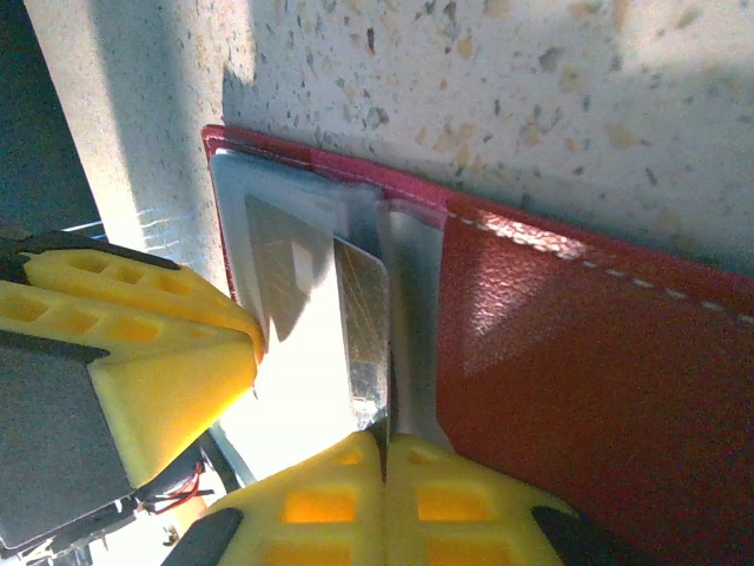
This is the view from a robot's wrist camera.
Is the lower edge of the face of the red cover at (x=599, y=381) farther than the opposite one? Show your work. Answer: Normal (right, down, forward): x=-0.75, y=0.30, z=-0.59
Result: Yes.
